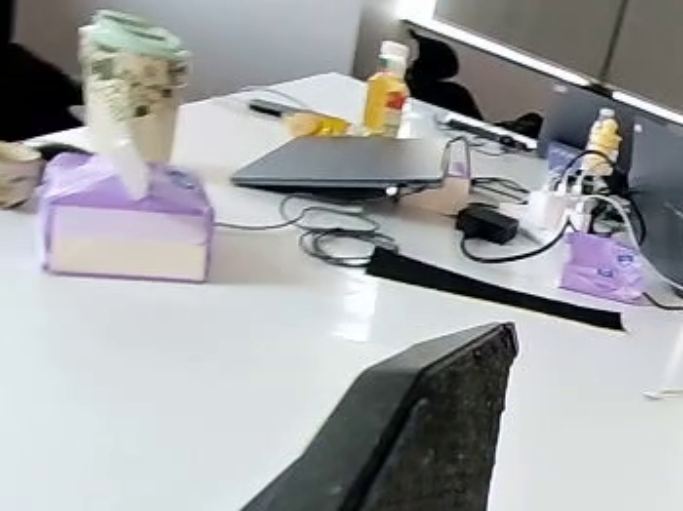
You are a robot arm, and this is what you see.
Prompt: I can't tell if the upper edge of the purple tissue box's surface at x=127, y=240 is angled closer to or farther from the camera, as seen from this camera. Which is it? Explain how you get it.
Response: Normal (right, down, forward): [0.22, 0.28, -0.94]
Result: Closer

